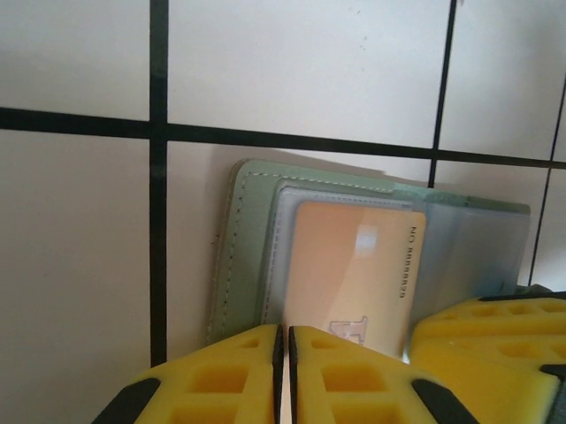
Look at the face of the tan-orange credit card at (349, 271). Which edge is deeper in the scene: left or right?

The right edge.

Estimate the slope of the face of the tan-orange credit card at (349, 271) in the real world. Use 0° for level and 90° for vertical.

3 deg.

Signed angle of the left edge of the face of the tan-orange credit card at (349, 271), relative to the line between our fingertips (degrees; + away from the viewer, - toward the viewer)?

-29

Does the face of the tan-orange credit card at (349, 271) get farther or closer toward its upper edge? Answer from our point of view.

Closer.

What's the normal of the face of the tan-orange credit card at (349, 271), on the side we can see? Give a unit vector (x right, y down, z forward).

[0.49, 0.18, -0.85]

